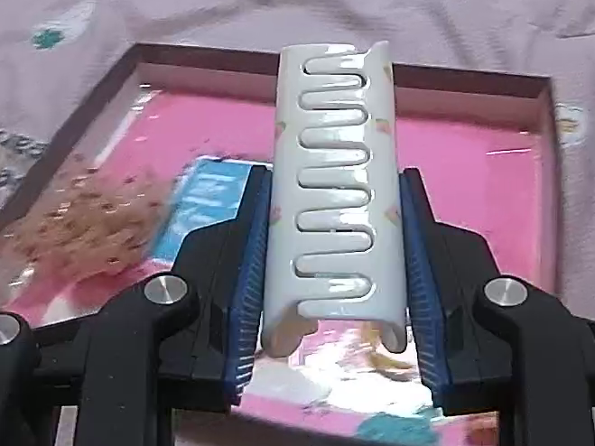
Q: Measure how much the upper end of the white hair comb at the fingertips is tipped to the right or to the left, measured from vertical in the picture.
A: 0 degrees
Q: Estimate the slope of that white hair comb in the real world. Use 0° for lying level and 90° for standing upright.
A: 5 degrees
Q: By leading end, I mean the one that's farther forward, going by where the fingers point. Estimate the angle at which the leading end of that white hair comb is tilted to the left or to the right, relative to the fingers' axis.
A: 0 degrees
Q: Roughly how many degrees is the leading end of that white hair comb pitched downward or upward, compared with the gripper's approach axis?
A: Upward by 30 degrees
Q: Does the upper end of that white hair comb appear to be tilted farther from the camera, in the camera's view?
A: Yes
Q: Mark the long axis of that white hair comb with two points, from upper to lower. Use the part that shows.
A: (334, 42) and (333, 356)
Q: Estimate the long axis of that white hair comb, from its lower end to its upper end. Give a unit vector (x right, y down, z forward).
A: x=0.04, y=-0.89, z=0.46
